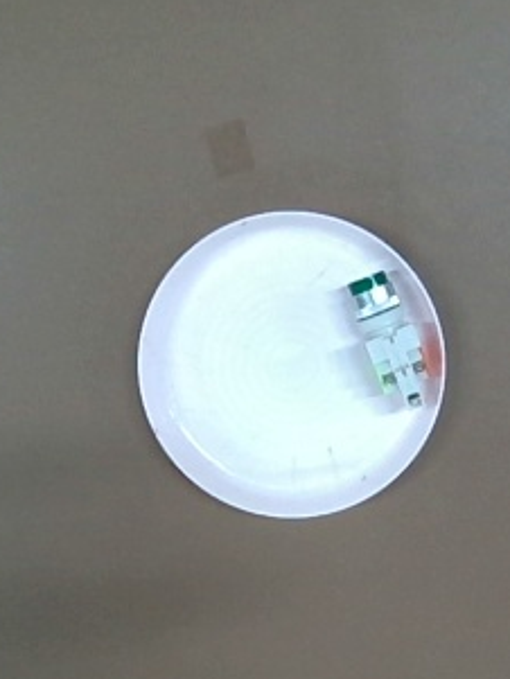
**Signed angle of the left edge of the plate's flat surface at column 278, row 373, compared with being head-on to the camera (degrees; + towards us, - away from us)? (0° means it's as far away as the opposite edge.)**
-2

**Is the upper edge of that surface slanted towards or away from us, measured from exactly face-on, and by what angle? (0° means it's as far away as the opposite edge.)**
Towards by 6°

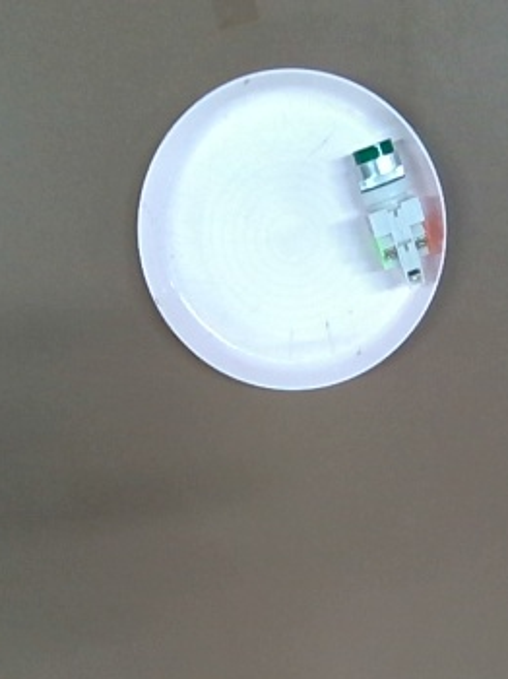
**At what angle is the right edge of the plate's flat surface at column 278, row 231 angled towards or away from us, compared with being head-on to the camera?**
Towards by 1°

